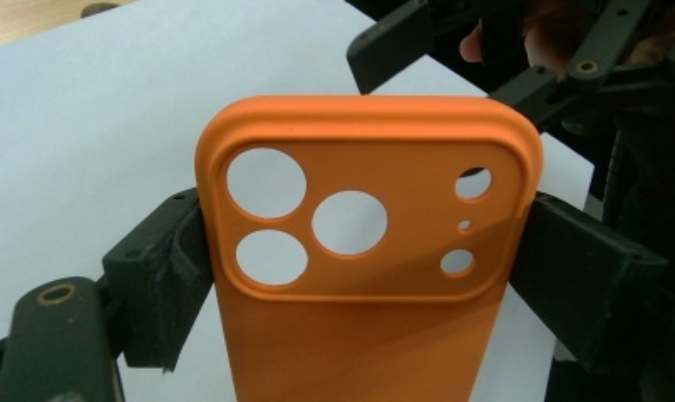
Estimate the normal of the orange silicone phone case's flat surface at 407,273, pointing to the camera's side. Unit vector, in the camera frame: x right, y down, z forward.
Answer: (0.02, 0.43, -0.90)
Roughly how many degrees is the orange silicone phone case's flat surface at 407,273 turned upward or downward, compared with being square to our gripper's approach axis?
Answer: Downward by 8 degrees
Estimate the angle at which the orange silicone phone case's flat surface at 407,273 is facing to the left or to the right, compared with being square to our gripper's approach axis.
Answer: To the left by 2 degrees
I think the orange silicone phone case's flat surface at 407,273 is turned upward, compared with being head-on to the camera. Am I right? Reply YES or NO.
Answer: NO
